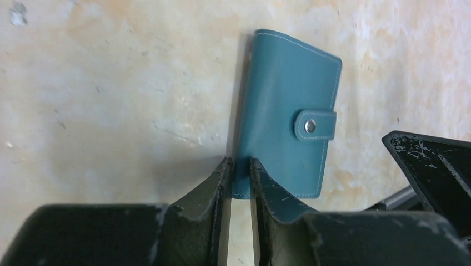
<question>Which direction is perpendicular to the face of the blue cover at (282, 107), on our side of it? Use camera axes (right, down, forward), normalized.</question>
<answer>(0.45, 0.11, -0.89)</answer>
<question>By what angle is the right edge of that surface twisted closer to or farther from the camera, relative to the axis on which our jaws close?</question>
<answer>27° farther.</answer>
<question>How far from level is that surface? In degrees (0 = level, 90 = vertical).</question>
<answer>5°.</answer>
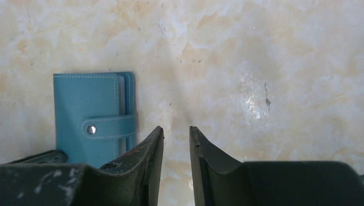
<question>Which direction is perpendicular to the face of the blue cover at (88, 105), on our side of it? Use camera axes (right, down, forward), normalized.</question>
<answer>(-0.15, 0.06, -0.99)</answer>
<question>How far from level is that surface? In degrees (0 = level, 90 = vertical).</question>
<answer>3°.</answer>
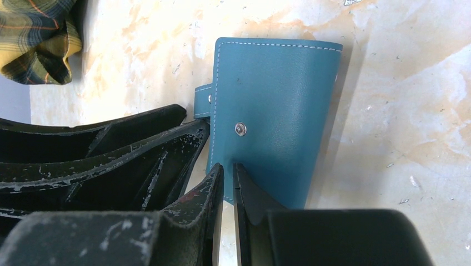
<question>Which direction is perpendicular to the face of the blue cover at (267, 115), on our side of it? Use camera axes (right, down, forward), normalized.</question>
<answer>(-0.62, 0.16, -0.77)</answer>
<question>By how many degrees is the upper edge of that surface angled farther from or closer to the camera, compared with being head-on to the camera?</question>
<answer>7° closer.</answer>
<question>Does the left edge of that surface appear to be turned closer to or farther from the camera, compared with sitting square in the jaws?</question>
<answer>Farther.</answer>
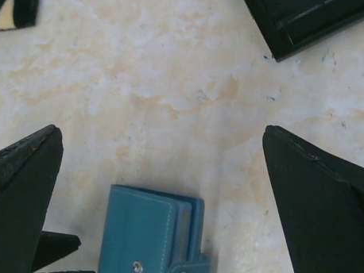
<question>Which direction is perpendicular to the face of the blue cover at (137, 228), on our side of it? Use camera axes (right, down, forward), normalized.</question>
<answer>(-0.56, -0.10, -0.82)</answer>
